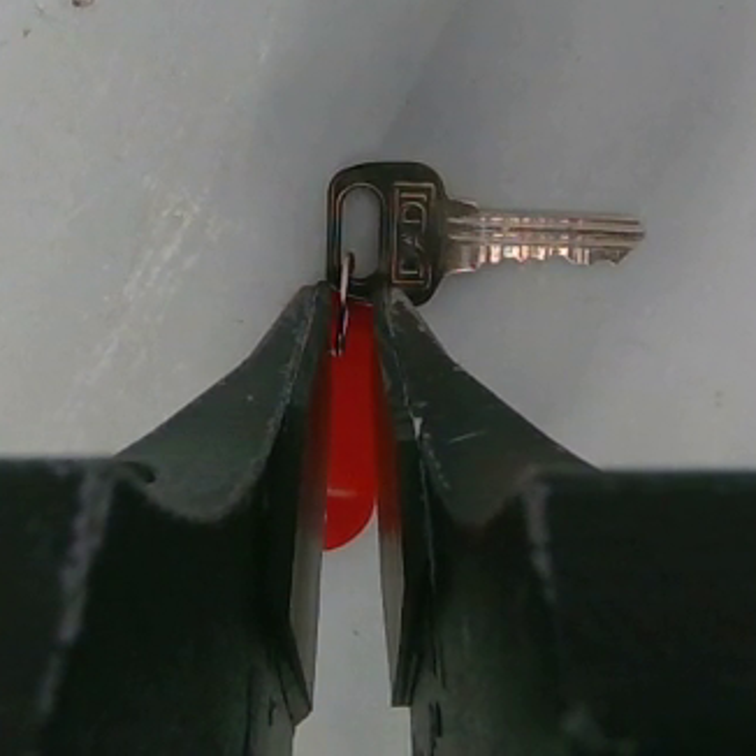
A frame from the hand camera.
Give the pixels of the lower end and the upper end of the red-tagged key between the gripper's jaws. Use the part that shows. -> x=348, y=549 and x=356, y=302
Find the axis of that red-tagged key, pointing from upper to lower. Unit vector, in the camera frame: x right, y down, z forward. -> [-0.04, 0.94, 0.35]
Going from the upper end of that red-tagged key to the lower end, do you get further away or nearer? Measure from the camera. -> Further away
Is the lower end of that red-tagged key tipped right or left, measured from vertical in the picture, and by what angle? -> Left by 2°
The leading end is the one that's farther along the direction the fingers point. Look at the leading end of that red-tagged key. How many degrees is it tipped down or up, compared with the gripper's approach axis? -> Up by 49°
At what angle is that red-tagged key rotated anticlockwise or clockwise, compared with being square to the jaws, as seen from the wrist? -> Clockwise by 3°
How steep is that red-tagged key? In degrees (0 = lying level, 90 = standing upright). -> 0°
